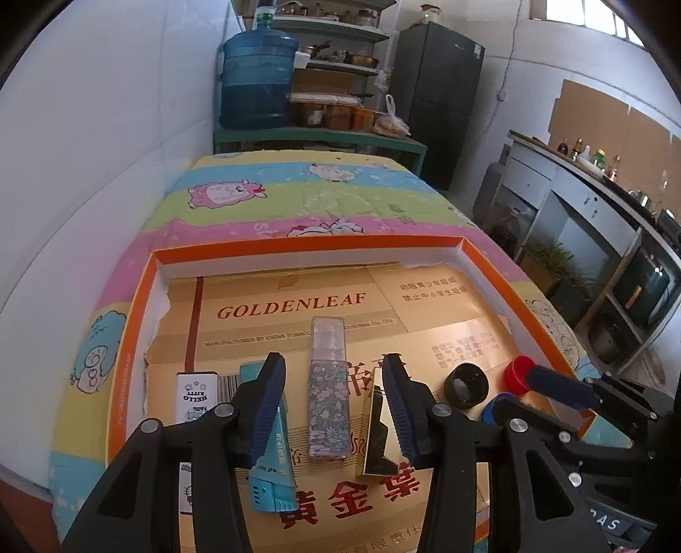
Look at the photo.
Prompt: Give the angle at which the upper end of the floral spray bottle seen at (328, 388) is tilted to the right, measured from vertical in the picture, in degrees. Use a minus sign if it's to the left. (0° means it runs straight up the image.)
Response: -1

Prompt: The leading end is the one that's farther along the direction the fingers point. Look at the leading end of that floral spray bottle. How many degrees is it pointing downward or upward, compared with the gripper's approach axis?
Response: up by 32°

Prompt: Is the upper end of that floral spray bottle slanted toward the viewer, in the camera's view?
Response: no

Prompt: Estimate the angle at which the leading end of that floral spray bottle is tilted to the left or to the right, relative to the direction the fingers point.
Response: left by 2°

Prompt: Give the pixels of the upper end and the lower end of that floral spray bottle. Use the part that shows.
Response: (327, 316) and (329, 459)

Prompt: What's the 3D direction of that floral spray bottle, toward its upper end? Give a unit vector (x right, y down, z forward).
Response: (-0.04, -0.70, 0.71)

